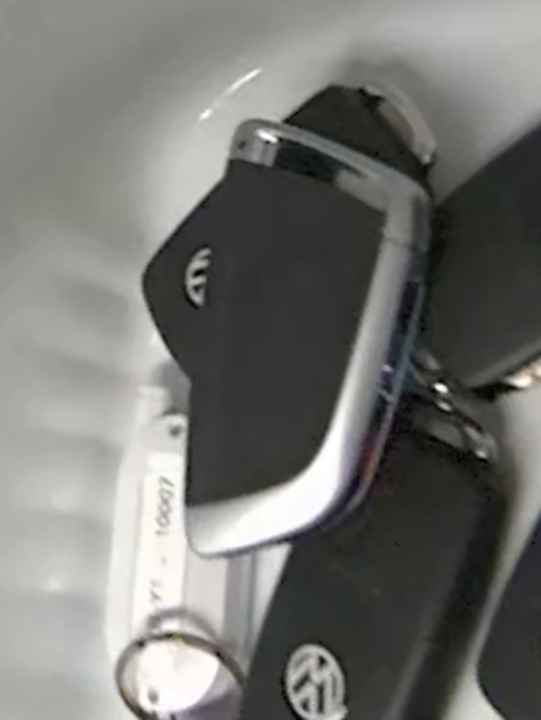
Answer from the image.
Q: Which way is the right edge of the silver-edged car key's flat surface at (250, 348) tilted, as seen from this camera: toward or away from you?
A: toward
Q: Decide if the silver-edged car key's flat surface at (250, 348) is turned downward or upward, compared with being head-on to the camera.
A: up
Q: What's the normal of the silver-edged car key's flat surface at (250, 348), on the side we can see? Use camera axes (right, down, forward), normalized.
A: x=-0.54, y=-0.21, z=-0.82
